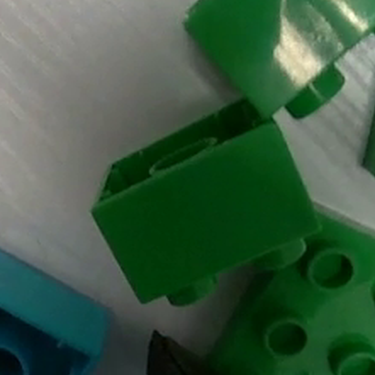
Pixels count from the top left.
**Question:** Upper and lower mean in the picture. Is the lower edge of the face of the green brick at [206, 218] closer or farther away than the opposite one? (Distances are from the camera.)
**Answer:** farther away

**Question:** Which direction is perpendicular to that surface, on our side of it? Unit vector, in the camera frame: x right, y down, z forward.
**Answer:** (0.03, 0.26, -0.97)

